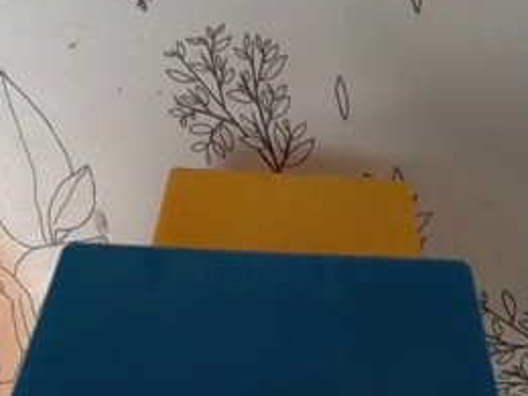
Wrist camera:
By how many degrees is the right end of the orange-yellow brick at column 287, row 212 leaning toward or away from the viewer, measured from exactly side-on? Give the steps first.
Ends: right column 422, row 220; left column 154, row 205
Axis, left to right (right, down, forward): x=1.00, y=0.06, z=-0.06
Result: toward by 2°
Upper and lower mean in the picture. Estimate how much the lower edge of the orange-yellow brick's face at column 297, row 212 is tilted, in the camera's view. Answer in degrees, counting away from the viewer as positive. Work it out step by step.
Normal (right, down, forward): x=0.02, y=-0.85, z=-0.53
Result: -57
